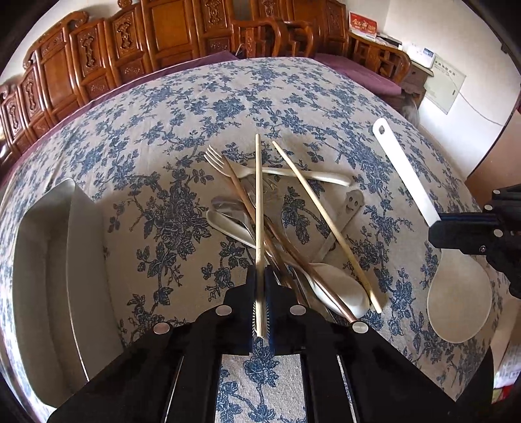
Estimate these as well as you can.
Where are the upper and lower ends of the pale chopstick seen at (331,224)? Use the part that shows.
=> (273,140) and (380,313)
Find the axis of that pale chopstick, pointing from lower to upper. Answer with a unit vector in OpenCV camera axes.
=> [-0.42, -0.80, 0.43]
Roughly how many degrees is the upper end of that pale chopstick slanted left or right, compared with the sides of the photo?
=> 32 degrees left
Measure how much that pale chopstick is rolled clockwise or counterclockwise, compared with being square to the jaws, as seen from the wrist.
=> 31 degrees counterclockwise
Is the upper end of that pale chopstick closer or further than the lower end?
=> further
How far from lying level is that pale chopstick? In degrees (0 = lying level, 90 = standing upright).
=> 3 degrees
